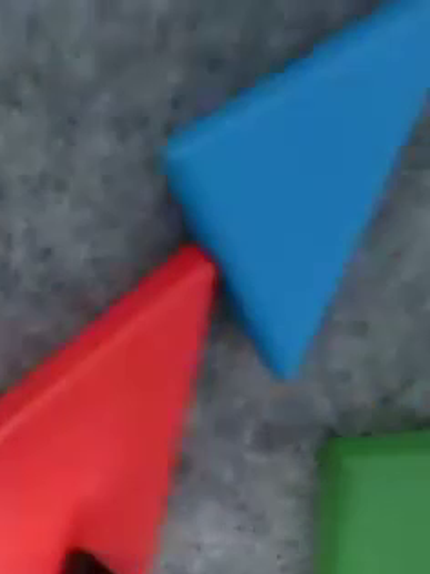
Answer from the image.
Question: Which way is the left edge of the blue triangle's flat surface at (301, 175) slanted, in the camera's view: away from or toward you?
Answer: Toward me.

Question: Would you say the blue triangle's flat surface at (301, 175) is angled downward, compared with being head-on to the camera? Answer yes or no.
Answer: Yes.

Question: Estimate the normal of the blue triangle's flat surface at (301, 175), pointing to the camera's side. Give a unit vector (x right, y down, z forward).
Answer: (0.32, 0.30, -0.90)

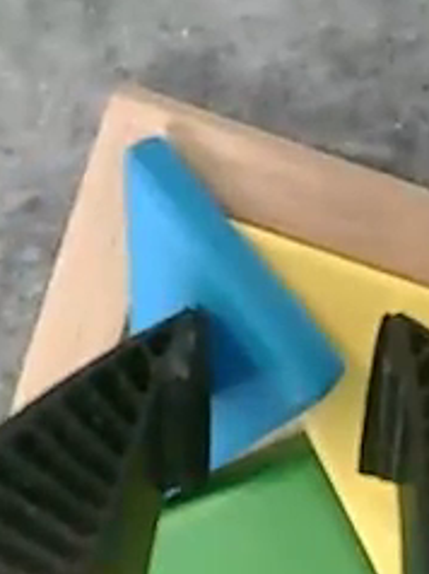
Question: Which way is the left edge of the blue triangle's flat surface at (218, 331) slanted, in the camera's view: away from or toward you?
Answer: Away from me.

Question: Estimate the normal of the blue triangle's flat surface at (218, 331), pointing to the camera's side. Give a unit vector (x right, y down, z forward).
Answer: (-0.54, 0.43, -0.72)

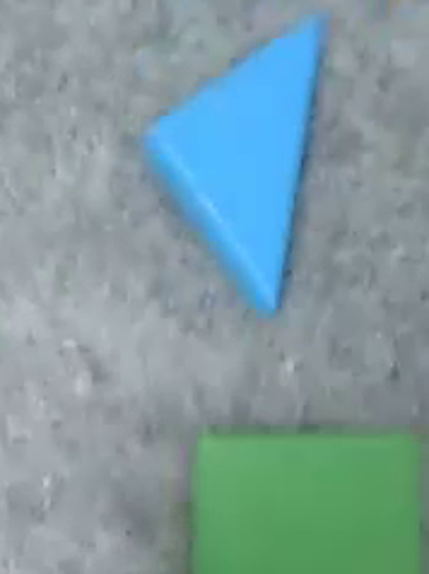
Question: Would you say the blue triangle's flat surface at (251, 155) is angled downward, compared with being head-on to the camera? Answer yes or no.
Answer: No.

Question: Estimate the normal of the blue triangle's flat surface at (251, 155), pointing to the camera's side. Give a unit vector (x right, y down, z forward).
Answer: (0.22, -0.22, -0.95)

